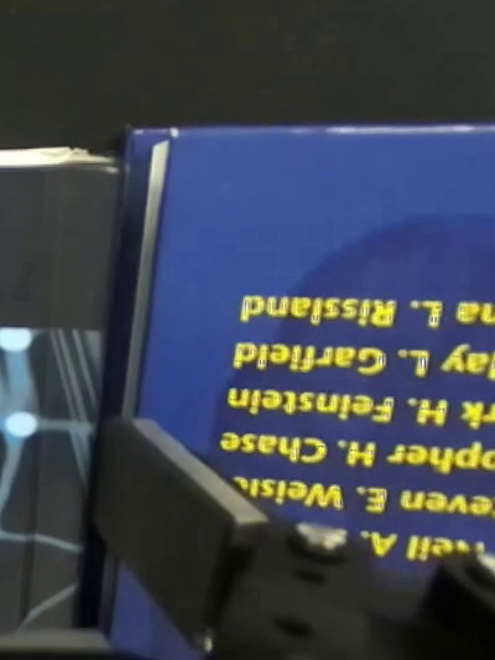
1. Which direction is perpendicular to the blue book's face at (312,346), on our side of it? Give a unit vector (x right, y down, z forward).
x=0.33, y=0.16, z=-0.93
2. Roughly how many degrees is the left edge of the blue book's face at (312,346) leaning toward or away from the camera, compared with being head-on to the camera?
23° toward
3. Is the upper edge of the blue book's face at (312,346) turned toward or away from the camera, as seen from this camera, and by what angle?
11° toward
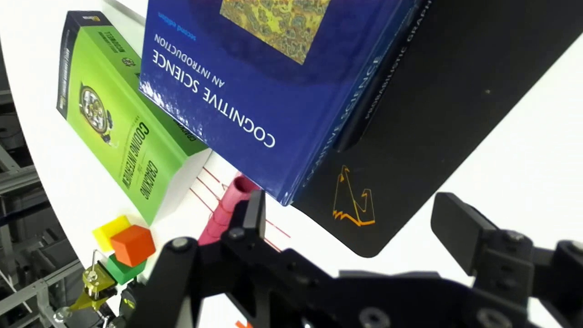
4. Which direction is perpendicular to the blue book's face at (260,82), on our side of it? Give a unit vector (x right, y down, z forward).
x=-0.50, y=0.33, z=-0.80
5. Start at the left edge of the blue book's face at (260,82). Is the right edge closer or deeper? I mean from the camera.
closer
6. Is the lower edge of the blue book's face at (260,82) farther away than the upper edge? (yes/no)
yes
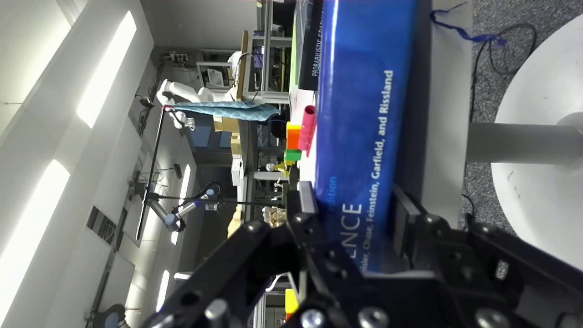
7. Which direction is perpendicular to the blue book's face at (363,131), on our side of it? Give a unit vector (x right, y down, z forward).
x=-0.02, y=0.28, z=-0.96
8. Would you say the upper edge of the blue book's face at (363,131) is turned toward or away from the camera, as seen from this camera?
toward
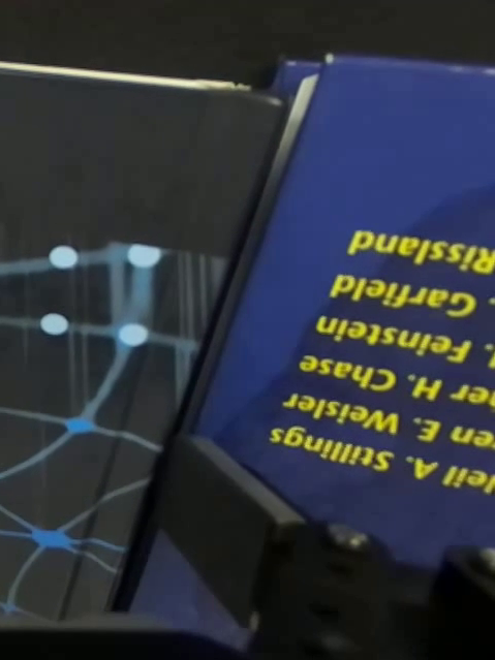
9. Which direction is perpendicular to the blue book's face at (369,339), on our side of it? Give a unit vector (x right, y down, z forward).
x=0.19, y=0.26, z=-0.94
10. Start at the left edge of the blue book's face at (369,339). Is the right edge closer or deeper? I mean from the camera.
deeper
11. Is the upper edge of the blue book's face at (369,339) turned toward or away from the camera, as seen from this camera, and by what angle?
17° toward
